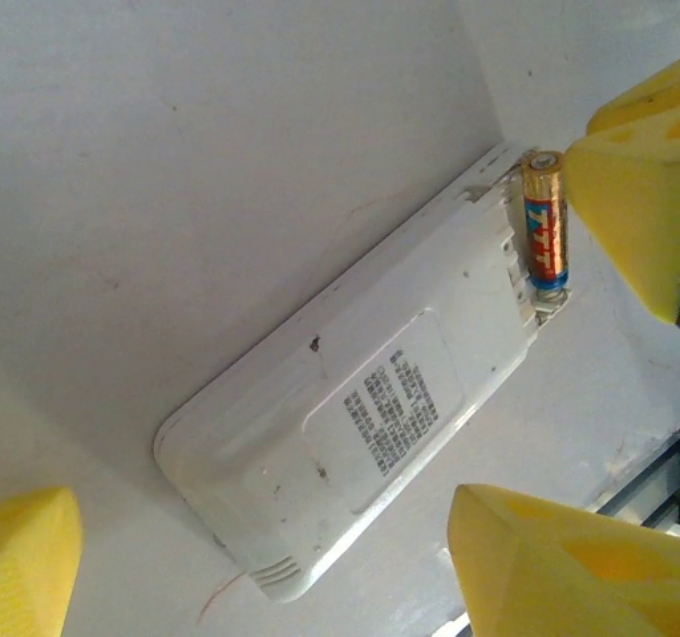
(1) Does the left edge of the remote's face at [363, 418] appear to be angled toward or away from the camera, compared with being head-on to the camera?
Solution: Toward.
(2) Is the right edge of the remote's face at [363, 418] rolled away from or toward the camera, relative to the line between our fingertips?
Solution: Away.
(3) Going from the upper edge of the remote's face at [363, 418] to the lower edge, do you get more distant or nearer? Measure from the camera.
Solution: More distant.
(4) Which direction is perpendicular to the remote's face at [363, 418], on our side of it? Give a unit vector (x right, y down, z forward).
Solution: x=0.62, y=0.16, z=-0.77
